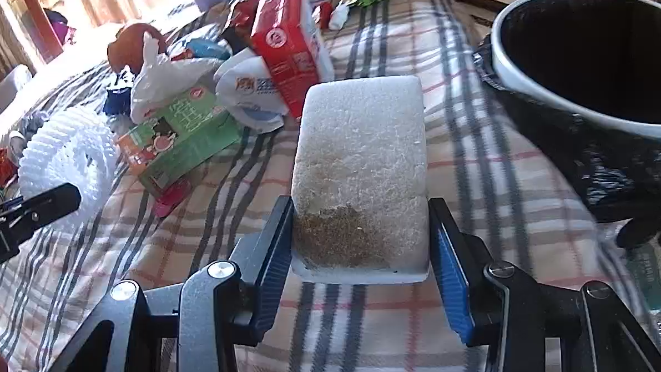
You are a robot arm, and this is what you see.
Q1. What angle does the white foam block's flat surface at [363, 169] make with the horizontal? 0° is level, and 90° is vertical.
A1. 11°.

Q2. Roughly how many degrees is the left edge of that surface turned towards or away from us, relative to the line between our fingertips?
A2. Away by 10°.

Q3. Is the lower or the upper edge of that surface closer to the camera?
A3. Lower.

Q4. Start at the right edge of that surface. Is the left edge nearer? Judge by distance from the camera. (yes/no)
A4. No.

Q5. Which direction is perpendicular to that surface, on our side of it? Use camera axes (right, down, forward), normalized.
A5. [-0.23, -0.44, -0.87]

